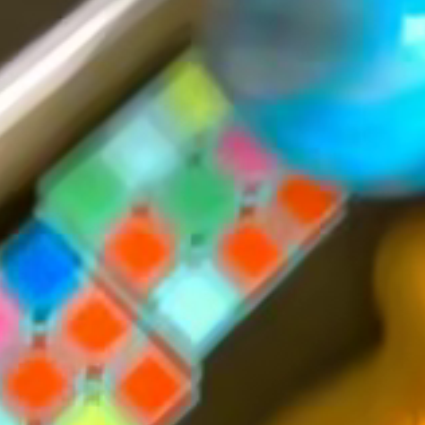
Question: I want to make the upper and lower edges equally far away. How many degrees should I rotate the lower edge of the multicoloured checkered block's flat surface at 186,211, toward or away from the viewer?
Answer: turn it 7° away from the viewer

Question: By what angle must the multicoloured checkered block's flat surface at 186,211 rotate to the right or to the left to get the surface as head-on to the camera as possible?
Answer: turn it 2° right

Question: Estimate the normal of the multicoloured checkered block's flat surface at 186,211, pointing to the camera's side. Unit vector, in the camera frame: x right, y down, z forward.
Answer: x=0.00, y=-0.12, z=-0.99

